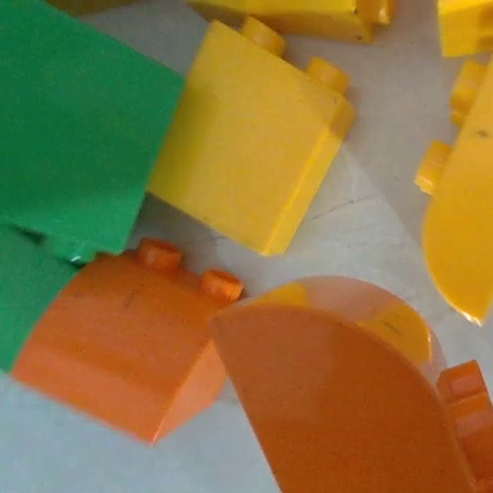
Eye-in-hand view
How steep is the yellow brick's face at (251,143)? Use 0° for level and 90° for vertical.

1 degree

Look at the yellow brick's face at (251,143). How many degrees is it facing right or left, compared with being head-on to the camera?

left by 19 degrees

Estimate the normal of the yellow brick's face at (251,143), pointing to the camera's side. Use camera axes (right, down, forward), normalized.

[-0.33, 0.03, -0.94]

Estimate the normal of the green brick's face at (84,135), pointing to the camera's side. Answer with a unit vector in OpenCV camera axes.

[0.29, 0.30, -0.91]

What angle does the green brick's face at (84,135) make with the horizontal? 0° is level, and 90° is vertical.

41 degrees

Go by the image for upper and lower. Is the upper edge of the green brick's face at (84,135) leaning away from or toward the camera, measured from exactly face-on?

toward the camera

